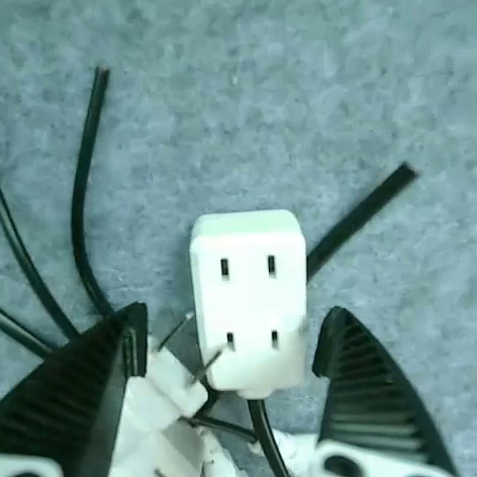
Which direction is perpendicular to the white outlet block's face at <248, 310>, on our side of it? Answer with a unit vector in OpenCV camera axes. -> x=0.07, y=0.33, z=-0.94
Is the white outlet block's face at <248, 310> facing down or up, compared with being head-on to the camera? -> Down.
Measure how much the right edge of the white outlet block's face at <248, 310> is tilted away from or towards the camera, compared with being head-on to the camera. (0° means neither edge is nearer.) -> 6 deg away from the camera.
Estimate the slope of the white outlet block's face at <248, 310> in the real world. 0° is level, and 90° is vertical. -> 2 deg.
